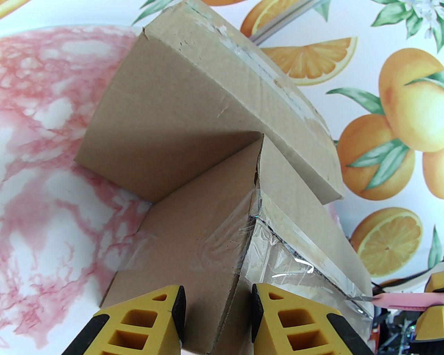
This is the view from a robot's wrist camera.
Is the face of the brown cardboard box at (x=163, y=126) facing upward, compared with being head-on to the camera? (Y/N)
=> N
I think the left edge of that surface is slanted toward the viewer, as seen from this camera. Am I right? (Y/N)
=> N
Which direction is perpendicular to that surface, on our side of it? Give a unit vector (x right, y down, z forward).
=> x=-0.08, y=0.81, z=-0.58
